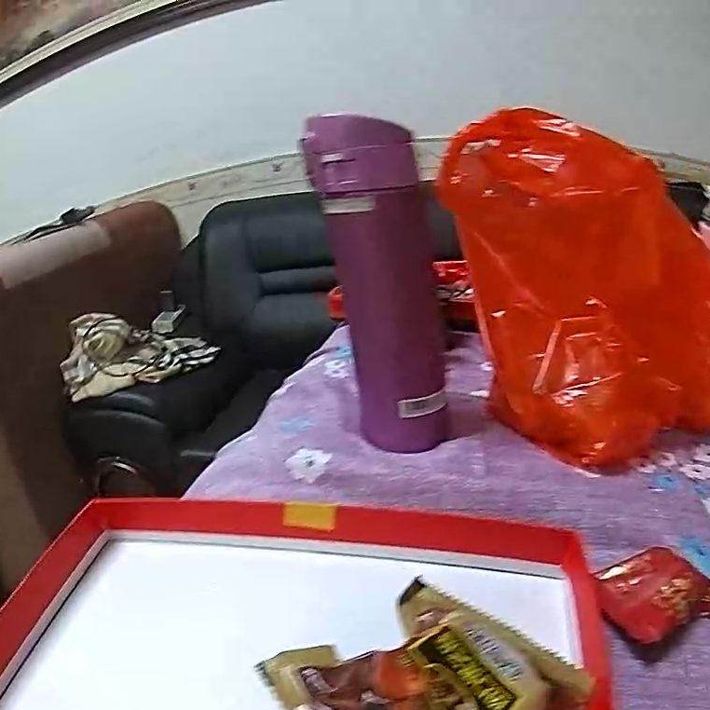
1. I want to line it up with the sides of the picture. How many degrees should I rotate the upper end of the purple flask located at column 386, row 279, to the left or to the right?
turn it right by 8 degrees
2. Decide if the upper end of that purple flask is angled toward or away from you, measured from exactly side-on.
toward
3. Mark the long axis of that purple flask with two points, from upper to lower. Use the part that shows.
column 355, row 111 and column 403, row 452
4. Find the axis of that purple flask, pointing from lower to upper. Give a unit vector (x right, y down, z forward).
x=-0.10, y=-0.94, z=-0.34
